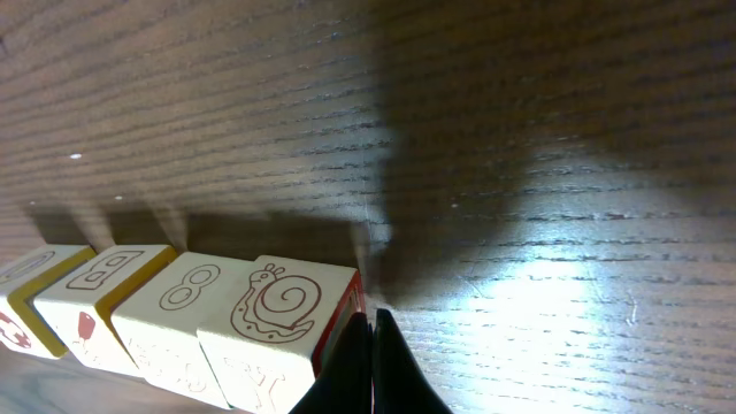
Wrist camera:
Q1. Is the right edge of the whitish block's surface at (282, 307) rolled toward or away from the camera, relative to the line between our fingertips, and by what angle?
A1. toward the camera by 9°

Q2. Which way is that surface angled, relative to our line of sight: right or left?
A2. left

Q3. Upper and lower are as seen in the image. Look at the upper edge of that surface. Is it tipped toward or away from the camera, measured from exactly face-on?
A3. away from the camera

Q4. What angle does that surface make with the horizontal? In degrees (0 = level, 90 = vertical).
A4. 86°

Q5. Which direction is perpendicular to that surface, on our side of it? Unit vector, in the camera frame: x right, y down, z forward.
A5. (-0.14, -0.83, -0.54)

